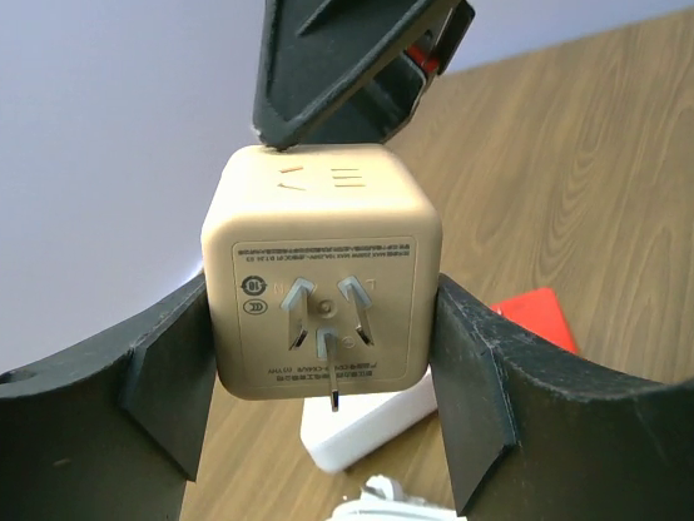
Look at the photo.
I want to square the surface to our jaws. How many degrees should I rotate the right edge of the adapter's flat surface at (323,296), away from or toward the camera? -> turn it toward the camera by 6°
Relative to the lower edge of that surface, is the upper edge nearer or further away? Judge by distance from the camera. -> nearer
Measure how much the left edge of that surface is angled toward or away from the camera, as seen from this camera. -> toward the camera by 4°
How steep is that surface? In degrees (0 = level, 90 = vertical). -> 81°
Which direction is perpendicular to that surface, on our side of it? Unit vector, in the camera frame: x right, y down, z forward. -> x=0.11, y=0.41, z=-0.90
